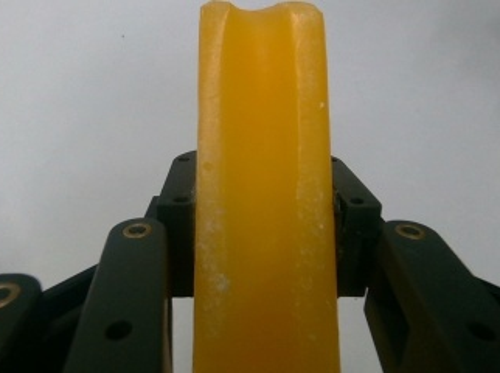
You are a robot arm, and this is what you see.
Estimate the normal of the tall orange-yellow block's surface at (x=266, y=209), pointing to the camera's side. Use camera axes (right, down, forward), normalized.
(0.07, -0.22, -0.97)
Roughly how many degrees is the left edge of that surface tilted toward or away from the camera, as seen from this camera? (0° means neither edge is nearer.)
7 deg toward.
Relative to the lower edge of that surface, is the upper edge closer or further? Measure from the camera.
Further.
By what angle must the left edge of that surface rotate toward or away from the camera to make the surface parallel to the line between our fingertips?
Turn it 1 deg away from the camera.
